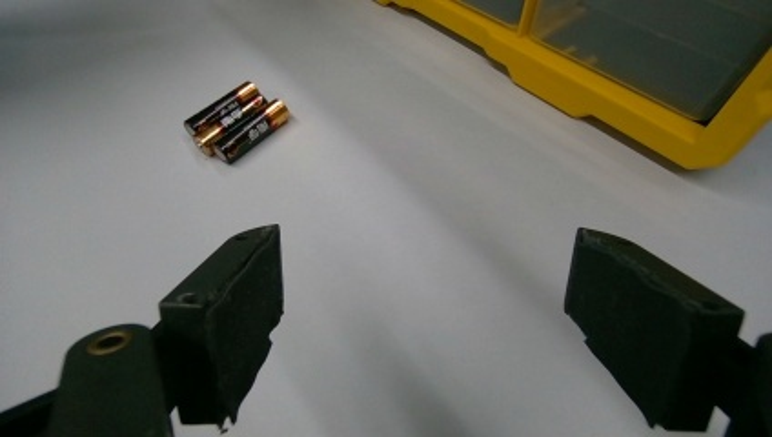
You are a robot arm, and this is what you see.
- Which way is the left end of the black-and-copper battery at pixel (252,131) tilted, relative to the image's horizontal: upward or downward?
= downward
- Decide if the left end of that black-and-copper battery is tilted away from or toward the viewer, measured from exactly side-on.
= toward the viewer
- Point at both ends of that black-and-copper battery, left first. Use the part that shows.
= (217,156) and (285,107)
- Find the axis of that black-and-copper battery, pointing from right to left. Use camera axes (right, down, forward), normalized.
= x=-0.65, y=0.65, z=-0.40
